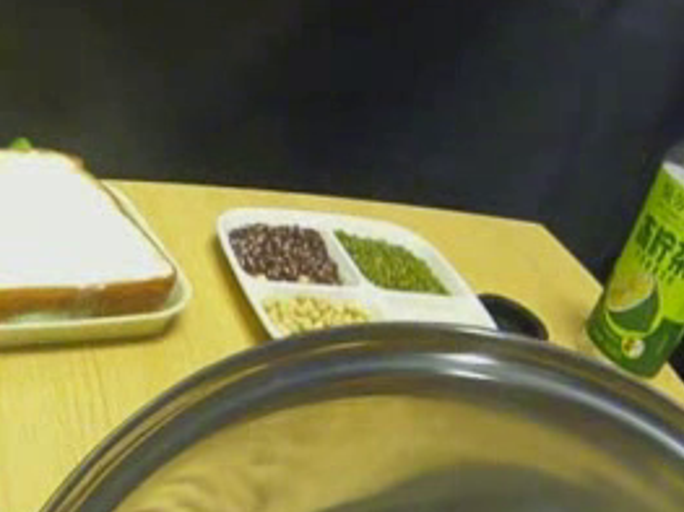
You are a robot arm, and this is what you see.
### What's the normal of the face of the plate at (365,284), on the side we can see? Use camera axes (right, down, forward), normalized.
[0.27, -0.85, -0.44]

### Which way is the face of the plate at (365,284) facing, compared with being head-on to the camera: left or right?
right

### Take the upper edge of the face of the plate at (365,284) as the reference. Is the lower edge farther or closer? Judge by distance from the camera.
closer

